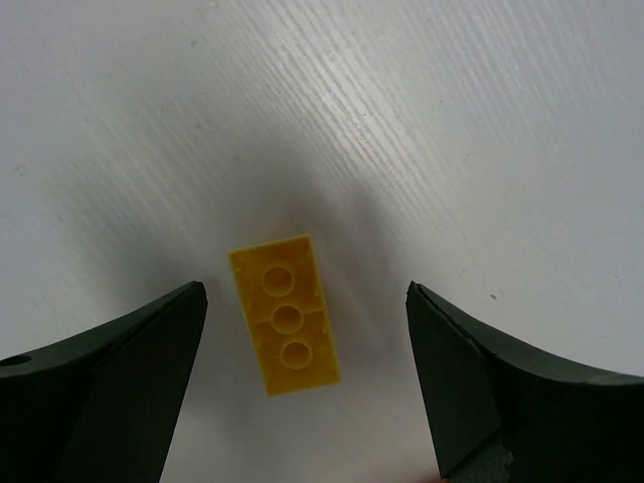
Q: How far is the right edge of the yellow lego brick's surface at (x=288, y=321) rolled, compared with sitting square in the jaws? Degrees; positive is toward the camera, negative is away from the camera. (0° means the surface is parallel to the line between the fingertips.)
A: -3
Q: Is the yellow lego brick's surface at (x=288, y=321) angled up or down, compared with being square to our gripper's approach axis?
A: Up.
